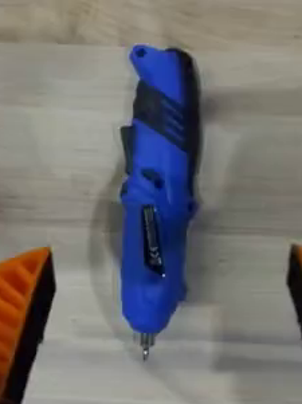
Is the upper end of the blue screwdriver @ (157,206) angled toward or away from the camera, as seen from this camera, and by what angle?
Toward by 3°
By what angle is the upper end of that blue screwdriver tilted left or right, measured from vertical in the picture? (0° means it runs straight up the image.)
Right by 5°
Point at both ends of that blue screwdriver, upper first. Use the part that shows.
(171,47) and (143,358)
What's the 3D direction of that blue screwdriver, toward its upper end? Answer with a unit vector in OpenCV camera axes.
(0.09, -1.00, -0.03)
